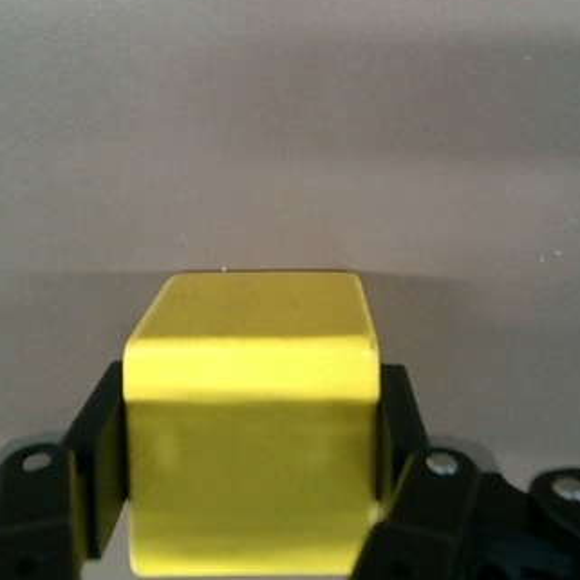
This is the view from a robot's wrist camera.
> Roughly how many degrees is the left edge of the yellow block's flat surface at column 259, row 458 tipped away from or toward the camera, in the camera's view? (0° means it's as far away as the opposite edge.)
3° away
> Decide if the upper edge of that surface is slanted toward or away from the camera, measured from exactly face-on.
Toward
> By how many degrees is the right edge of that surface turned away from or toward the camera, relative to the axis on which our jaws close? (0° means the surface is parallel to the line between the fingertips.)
0°
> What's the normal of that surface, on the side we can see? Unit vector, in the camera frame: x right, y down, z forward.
(-0.01, 0.23, -0.97)
